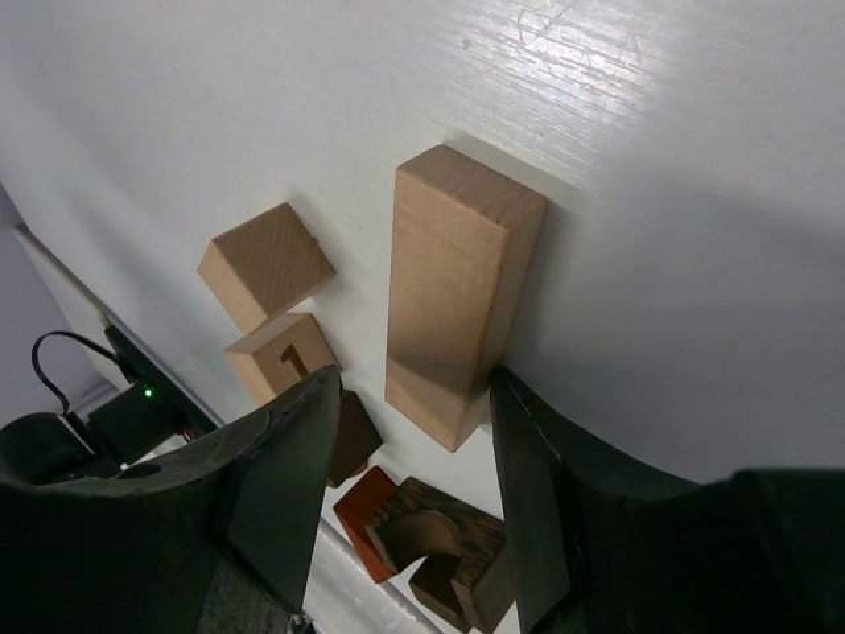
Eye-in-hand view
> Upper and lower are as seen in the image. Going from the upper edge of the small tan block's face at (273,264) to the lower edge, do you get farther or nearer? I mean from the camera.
Nearer
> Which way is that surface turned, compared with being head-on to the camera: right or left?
Right
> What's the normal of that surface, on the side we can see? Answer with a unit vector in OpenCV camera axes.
[0.50, -0.21, -0.84]
